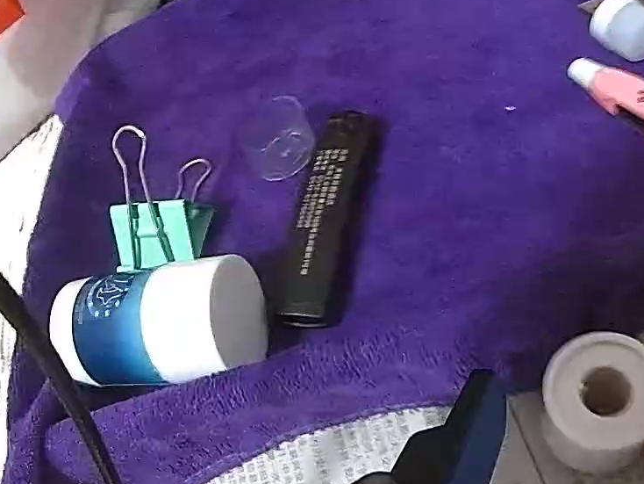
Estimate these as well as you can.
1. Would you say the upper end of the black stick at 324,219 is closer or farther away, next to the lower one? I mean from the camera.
Farther away.
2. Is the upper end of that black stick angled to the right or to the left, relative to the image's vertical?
Right.
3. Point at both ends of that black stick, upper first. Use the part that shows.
353,110 and 303,330
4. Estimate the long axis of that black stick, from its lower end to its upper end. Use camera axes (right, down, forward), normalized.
x=0.19, y=-0.86, z=0.48
